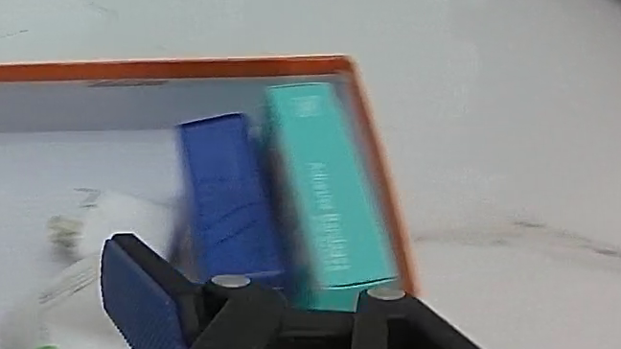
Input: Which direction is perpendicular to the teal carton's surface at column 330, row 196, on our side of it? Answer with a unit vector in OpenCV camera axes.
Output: x=0.24, y=-0.60, z=-0.76
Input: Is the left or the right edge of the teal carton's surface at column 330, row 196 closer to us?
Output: the left edge
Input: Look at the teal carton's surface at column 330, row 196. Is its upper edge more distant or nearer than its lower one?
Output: more distant
